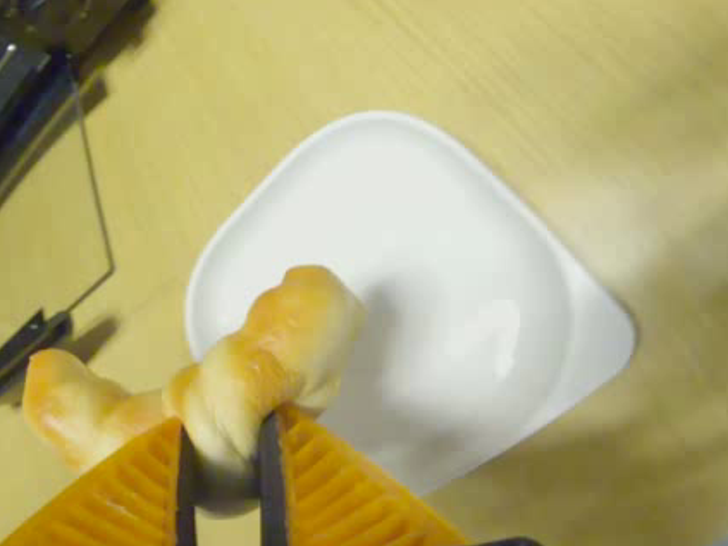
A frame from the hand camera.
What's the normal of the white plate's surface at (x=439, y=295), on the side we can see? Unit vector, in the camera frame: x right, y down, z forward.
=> x=-0.44, y=-0.06, z=-0.89
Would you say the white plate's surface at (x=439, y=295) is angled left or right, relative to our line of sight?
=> Left
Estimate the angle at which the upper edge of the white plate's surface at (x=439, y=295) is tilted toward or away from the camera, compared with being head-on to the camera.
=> 1 deg away
